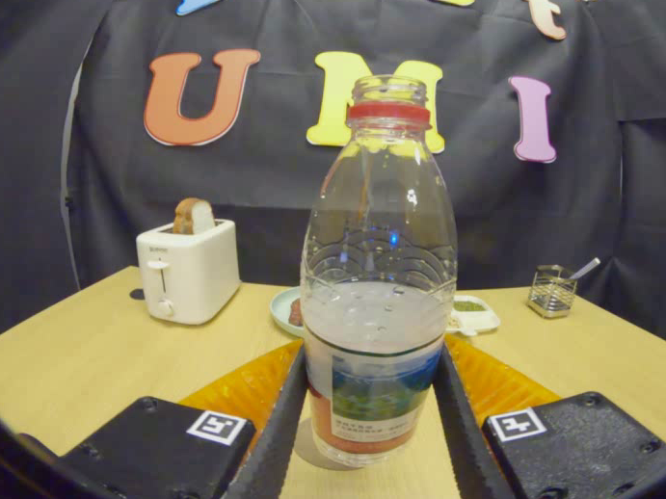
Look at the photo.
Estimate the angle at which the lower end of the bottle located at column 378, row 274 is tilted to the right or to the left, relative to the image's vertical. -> 4 deg left
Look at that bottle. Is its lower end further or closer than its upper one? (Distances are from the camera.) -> further
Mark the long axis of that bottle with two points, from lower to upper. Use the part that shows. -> column 361, row 466 and column 389, row 75
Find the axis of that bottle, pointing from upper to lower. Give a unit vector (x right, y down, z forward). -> [-0.05, 0.99, 0.12]
